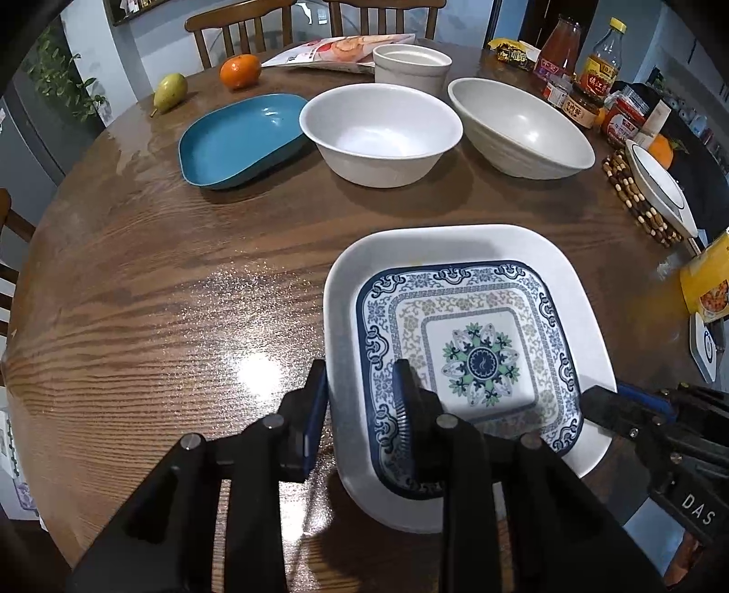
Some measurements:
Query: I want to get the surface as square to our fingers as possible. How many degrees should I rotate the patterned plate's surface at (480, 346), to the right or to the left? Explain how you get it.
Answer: Normal (right, down, forward): (-0.03, -0.46, -0.89)
Fingers: (-0.01, -0.26, 0.97)
Result: Turn it 3° to the right
